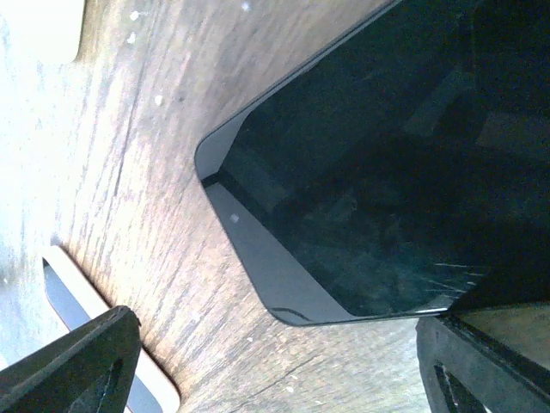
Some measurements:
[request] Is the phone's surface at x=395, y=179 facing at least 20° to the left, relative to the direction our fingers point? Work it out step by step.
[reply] Normal (right, down, forward): (-0.51, 0.34, -0.79)
Fingers: (0.01, -0.42, 0.91)
Result: yes
